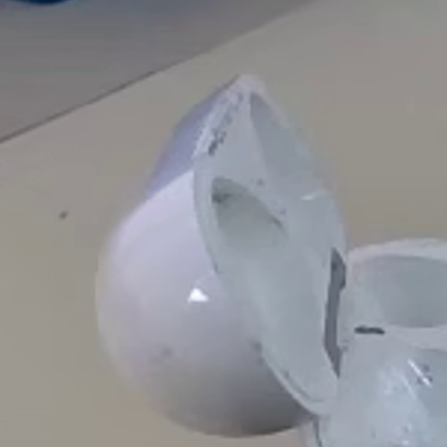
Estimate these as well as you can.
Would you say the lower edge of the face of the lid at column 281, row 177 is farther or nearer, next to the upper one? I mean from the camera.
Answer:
Nearer
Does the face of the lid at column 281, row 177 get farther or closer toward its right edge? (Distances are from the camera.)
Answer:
Farther
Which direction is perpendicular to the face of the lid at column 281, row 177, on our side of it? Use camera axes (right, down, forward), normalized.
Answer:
(0.86, -0.41, -0.30)
